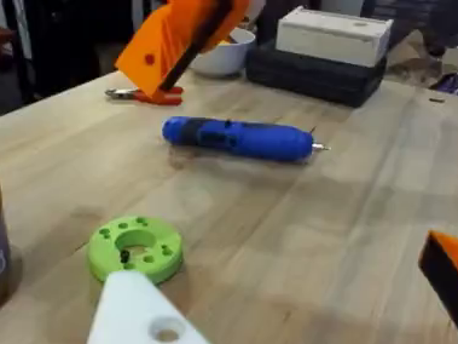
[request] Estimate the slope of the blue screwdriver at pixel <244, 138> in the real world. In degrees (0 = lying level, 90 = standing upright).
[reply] 2 degrees
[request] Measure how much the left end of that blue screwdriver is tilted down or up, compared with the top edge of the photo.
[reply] up by 7 degrees
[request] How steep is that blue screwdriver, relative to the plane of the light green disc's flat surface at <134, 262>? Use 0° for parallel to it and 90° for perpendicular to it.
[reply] 2 degrees
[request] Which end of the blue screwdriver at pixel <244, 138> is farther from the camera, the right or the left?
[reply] left
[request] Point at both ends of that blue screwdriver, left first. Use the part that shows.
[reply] <162, 128> and <328, 149>
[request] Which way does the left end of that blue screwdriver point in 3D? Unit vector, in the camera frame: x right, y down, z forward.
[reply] (-0.97, -0.14, 0.19)
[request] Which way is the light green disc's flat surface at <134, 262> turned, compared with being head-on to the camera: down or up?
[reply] up
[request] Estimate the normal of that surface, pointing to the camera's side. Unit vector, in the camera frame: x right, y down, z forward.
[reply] (0.06, -0.87, -0.49)
